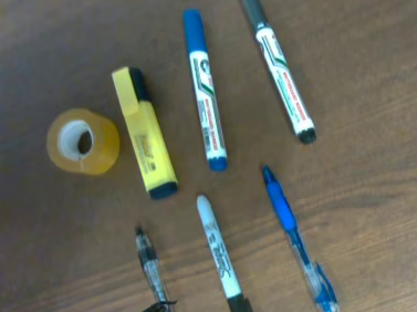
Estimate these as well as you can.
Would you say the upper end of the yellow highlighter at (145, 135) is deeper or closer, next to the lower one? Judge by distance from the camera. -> deeper
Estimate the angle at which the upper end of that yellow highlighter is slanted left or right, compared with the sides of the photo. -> left by 18 degrees
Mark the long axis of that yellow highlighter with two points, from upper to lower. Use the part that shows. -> (123, 67) and (166, 197)
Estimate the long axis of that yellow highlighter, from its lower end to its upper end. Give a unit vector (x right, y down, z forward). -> x=-0.29, y=-0.91, z=0.31
